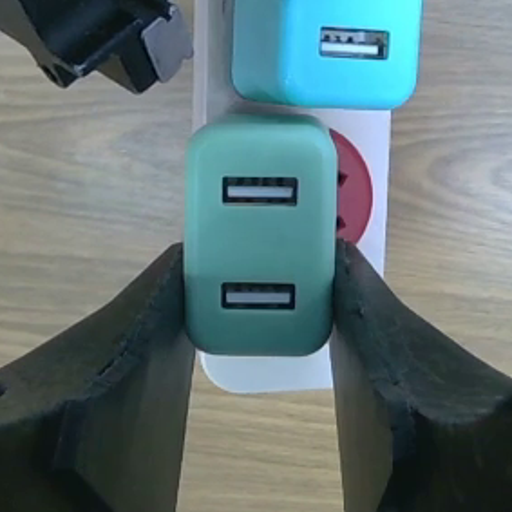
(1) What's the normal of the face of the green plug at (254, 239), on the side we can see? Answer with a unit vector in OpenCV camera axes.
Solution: (0.03, 0.23, -0.97)
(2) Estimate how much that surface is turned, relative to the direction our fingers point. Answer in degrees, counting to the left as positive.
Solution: -6
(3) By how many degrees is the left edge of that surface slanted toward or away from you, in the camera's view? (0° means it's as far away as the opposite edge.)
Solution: toward by 1 degree
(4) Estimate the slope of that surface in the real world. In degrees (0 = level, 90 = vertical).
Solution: 14 degrees
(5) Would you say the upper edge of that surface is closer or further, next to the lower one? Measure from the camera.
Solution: closer
